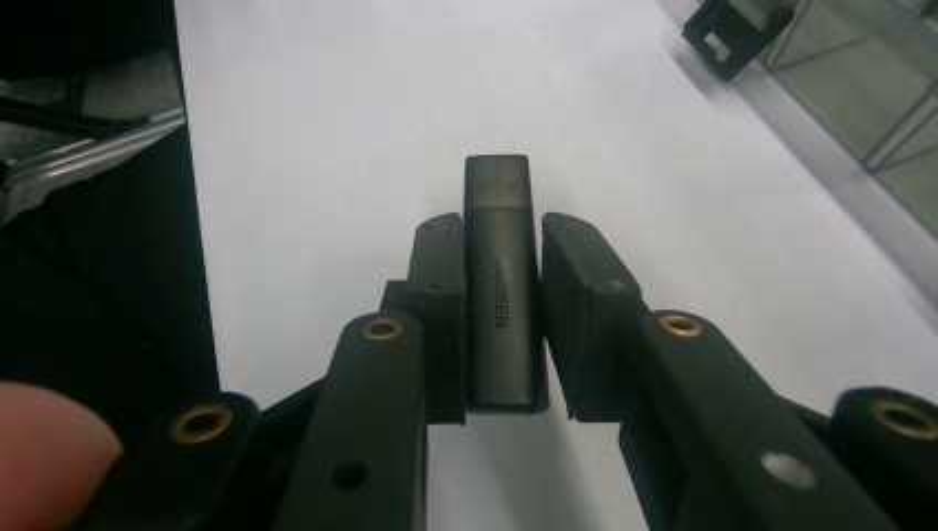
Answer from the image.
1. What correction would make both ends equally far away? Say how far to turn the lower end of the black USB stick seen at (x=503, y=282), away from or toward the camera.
Turn it 30° away from the camera.
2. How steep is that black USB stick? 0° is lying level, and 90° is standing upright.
3°.
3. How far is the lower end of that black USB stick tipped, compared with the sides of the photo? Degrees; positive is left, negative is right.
-4
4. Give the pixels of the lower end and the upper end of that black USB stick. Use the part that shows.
(x=512, y=412) and (x=494, y=154)
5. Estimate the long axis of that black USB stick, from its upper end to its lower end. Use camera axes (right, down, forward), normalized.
(0.02, 0.87, -0.50)
